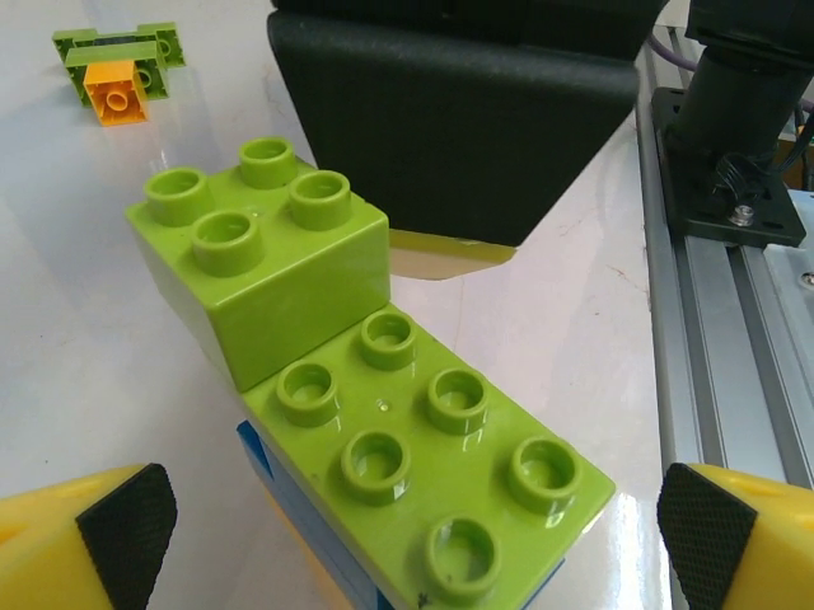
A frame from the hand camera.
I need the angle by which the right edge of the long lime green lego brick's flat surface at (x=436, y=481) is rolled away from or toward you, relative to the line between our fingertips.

1 deg away

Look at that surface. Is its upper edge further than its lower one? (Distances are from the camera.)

yes

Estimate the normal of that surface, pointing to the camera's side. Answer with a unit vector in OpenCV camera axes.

[0.00, -0.68, -0.74]

